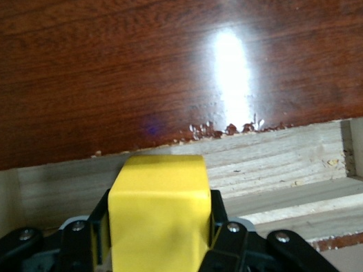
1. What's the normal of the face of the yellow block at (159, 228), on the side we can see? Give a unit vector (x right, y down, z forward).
x=0.03, y=0.26, z=-0.97
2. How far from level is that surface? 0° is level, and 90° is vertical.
11°
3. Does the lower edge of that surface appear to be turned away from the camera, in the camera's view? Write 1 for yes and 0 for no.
1
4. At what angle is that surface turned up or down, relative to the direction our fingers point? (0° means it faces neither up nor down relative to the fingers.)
down by 2°
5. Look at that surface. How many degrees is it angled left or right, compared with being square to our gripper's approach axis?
right by 1°
